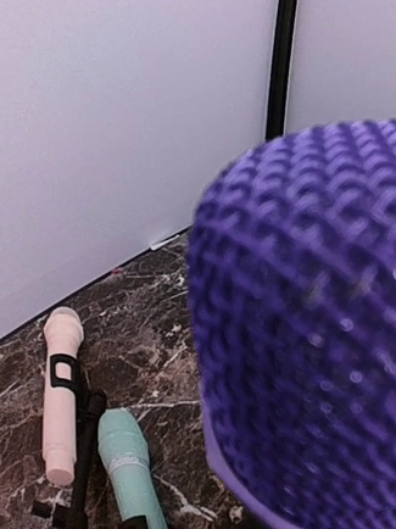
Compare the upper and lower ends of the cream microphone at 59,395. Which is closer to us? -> lower
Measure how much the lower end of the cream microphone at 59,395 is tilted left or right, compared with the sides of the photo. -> 2° left
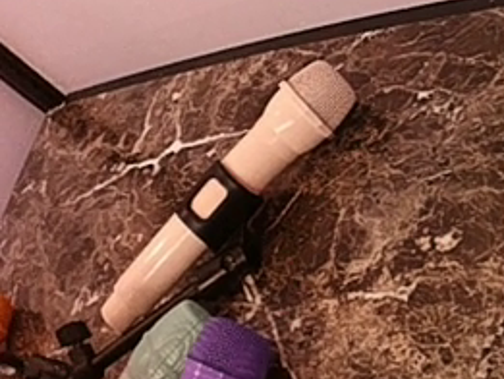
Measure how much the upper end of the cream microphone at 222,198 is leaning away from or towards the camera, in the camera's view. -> 14° towards
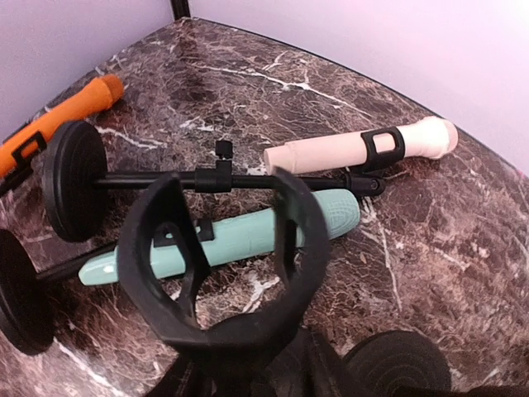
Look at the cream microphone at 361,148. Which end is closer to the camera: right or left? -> left
